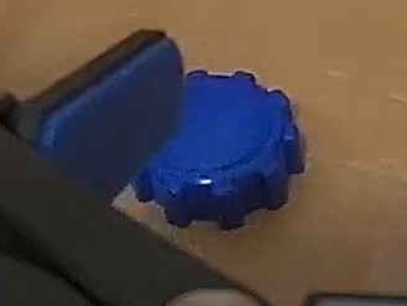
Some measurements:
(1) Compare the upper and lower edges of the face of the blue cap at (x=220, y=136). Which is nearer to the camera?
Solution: The lower edge
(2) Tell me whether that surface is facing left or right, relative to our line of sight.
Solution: Left
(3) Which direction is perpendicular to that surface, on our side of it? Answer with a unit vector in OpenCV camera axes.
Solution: (-0.15, -0.66, -0.73)
